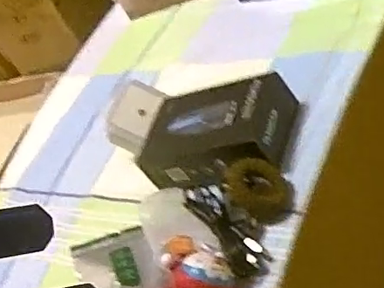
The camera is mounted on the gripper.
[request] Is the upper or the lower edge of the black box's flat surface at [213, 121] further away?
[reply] upper
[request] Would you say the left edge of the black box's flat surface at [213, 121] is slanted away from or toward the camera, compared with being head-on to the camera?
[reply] away
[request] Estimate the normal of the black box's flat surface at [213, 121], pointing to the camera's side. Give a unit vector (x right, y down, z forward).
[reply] x=-0.53, y=-0.62, z=-0.58
